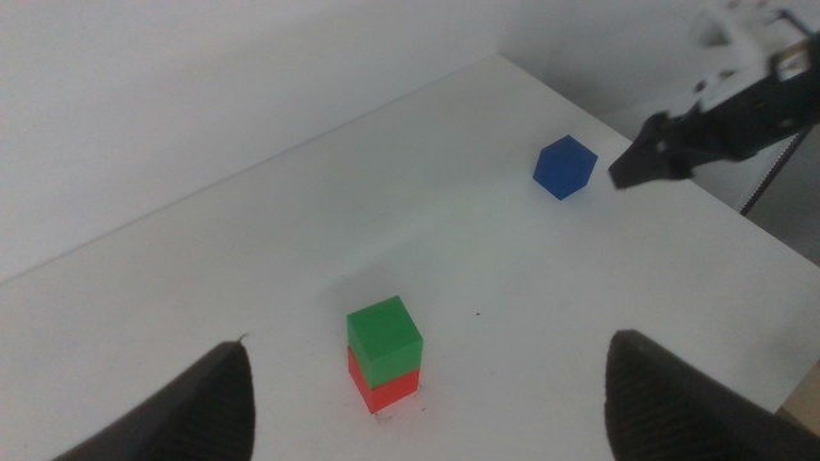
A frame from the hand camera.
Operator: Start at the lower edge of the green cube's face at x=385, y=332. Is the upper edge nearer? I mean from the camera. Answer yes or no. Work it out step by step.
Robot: Normal (right, down, forward): x=0.03, y=-0.62, z=-0.79
Result: no
